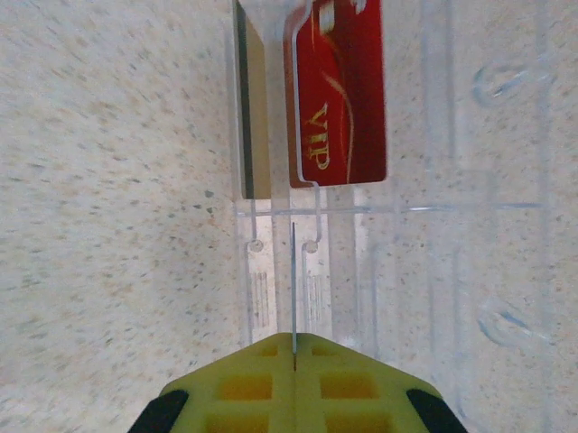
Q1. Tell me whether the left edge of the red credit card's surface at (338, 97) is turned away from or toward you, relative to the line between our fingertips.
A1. away

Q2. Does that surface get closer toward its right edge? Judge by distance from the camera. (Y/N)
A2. Y

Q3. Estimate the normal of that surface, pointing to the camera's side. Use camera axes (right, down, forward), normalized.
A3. x=-0.70, y=0.07, z=-0.72

